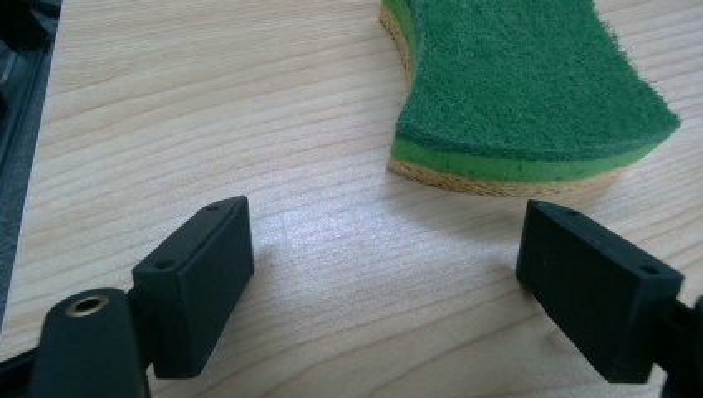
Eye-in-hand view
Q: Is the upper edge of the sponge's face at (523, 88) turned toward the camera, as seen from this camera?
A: no
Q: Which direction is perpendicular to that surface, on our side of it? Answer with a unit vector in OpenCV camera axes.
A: x=-0.02, y=-0.41, z=-0.91
